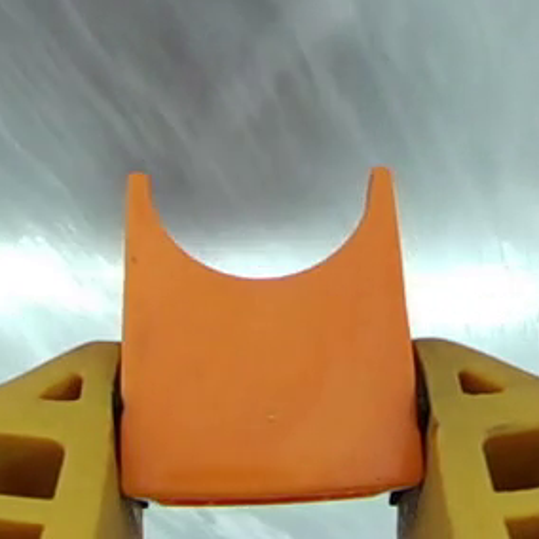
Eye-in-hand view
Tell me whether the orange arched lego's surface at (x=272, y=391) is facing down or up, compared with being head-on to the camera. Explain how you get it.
Normal (right, down, forward): x=0.03, y=-0.32, z=-0.95
Result: up
